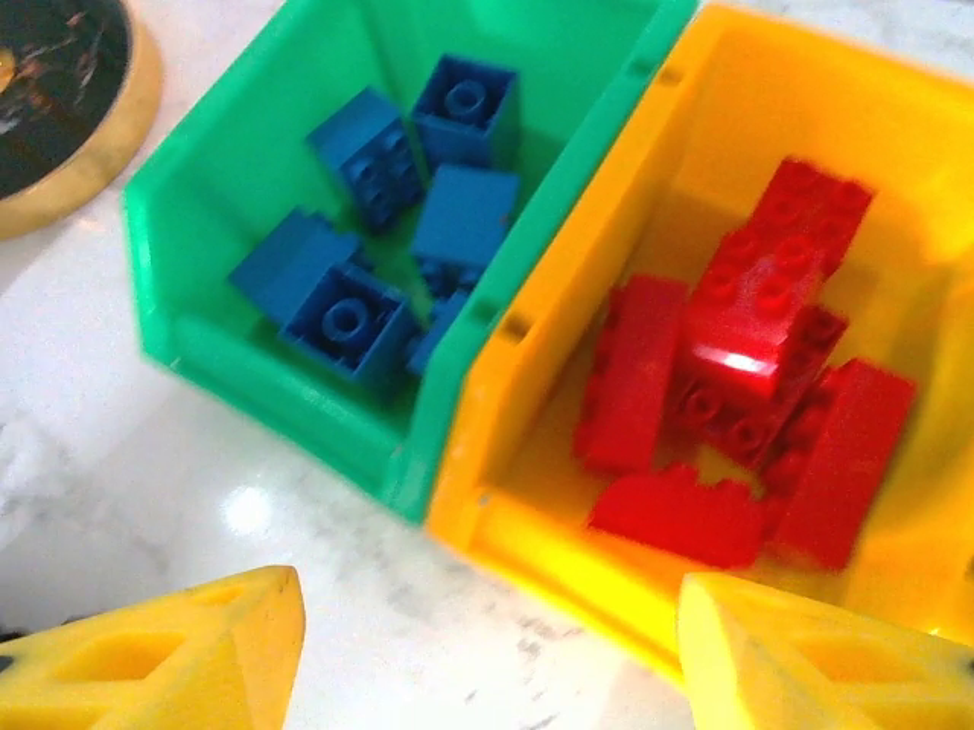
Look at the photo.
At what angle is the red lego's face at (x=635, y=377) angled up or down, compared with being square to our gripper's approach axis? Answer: 43° up
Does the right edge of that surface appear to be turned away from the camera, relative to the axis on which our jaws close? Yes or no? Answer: No
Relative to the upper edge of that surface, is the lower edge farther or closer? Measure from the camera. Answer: Closer
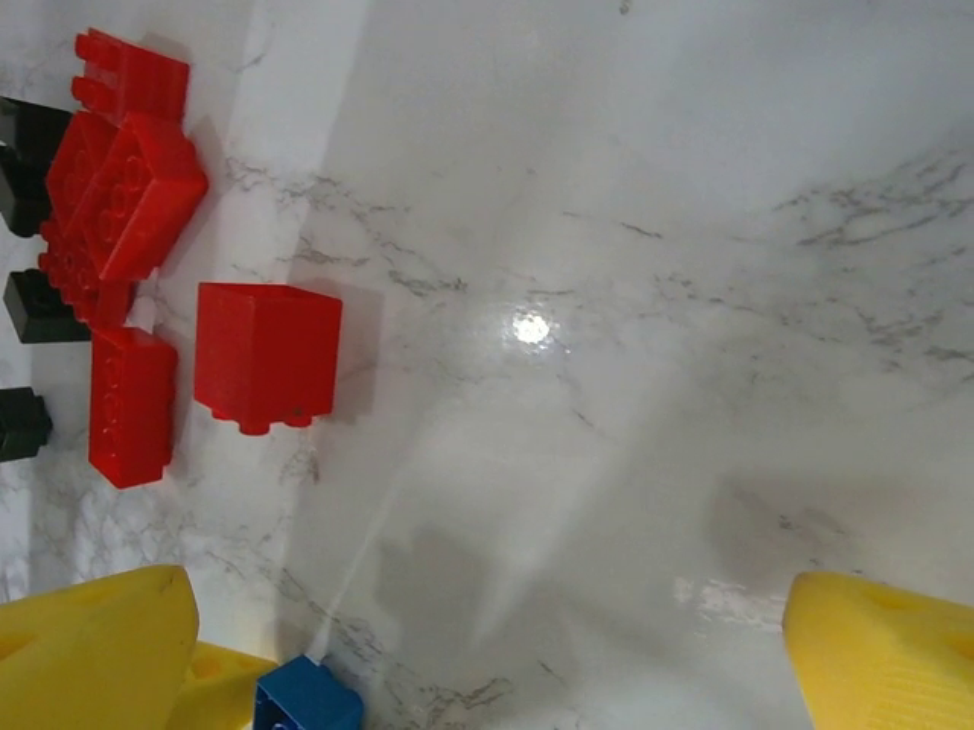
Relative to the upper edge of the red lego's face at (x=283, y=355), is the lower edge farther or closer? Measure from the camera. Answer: Farther
